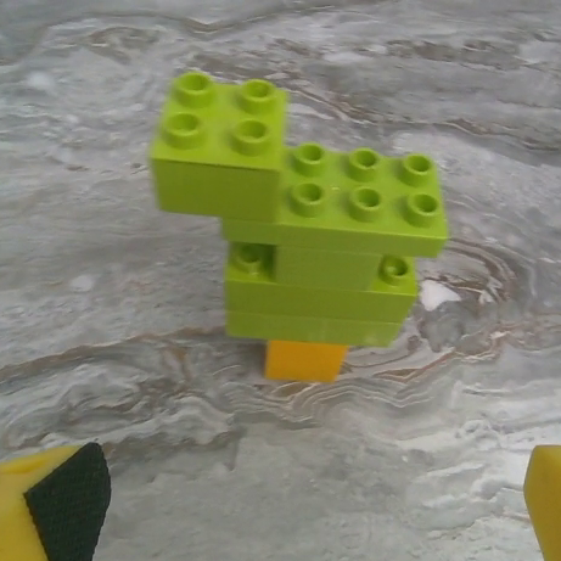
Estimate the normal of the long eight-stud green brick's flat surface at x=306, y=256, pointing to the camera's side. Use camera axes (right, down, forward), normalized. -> [-0.05, 0.81, -0.58]
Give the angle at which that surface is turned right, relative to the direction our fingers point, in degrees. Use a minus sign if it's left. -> -1
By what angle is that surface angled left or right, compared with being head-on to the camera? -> 2 deg left
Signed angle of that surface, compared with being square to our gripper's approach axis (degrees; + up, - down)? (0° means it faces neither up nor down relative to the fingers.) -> -30
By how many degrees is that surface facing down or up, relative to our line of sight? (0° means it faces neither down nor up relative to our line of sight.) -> 52 deg down
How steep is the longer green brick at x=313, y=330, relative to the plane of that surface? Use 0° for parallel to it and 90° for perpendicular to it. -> 0 deg
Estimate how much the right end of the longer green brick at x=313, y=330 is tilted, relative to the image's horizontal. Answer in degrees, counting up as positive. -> -4
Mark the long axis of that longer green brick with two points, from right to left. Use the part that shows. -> x=401, y=335 and x=226, y=324
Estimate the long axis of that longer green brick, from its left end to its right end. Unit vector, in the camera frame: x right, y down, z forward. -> [1.00, 0.07, 0.01]
